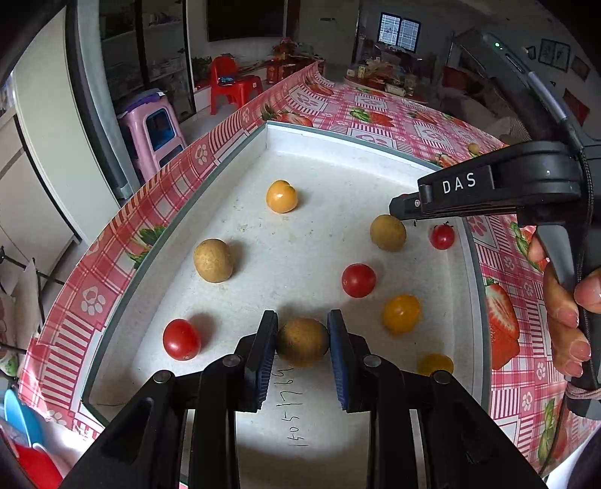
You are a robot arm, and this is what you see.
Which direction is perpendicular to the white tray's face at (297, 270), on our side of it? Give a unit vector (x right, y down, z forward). [0.07, -0.62, -0.78]
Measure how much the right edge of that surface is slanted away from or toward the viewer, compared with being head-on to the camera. 4 deg away from the viewer
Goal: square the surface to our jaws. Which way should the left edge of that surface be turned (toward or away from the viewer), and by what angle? turn it 4 deg away from the viewer
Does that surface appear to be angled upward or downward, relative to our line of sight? upward
